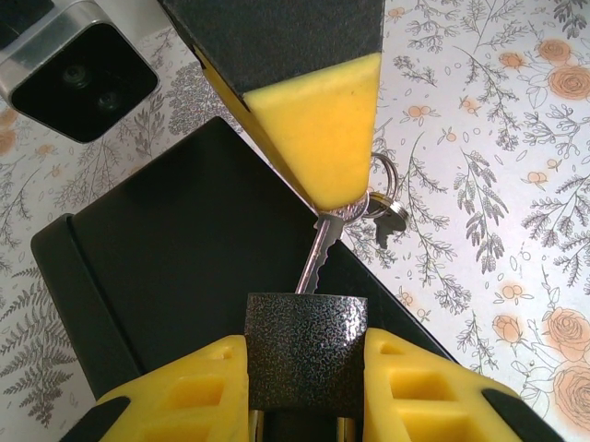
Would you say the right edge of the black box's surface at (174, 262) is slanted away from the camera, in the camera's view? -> No.
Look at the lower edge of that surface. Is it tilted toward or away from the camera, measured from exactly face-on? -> Toward.
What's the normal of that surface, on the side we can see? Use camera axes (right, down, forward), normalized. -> x=-0.17, y=-0.42, z=-0.89
